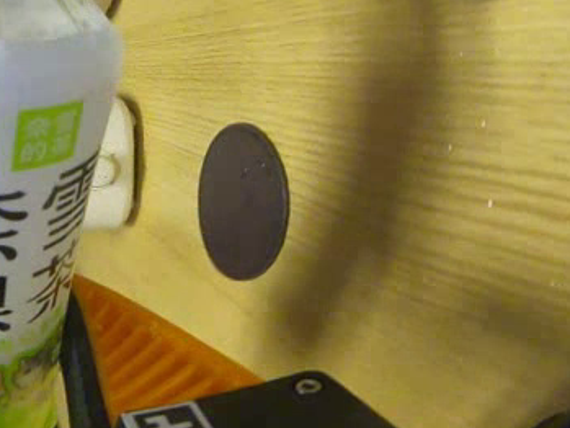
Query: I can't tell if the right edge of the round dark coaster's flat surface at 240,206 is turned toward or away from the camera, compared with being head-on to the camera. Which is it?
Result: toward the camera
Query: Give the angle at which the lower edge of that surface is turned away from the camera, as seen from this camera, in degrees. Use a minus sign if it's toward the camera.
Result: 4
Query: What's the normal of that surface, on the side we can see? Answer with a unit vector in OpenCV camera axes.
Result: (-0.81, 0.06, -0.58)
